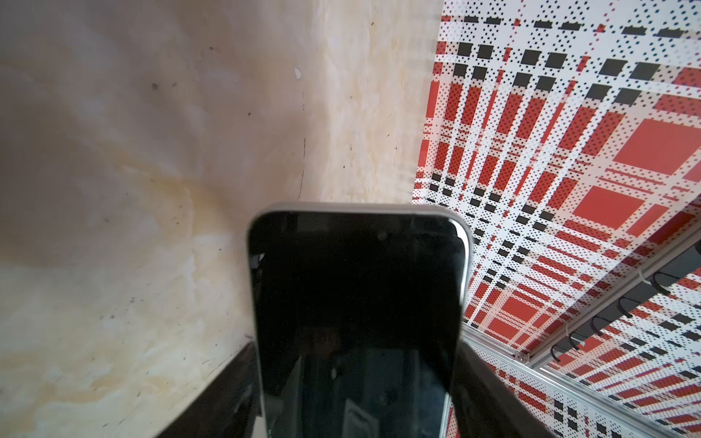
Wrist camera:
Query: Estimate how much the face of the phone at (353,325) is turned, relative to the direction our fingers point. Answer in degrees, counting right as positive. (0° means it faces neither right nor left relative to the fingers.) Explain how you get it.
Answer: Normal (right, down, forward): (0.00, 0.28, -0.96)
Fingers: (0.01, -0.46, 0.89)
Result: 0
